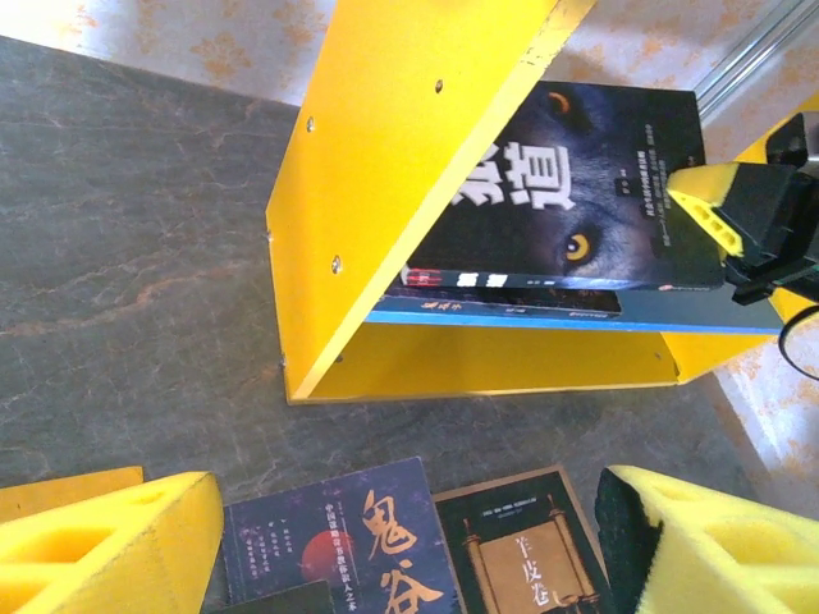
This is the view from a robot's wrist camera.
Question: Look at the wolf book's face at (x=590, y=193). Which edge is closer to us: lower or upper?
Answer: the lower edge

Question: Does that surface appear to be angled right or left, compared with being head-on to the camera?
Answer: right

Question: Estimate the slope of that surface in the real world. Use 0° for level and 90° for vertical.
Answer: 25 degrees

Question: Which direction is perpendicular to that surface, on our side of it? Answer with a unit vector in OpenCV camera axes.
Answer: [0.20, -0.23, -0.95]

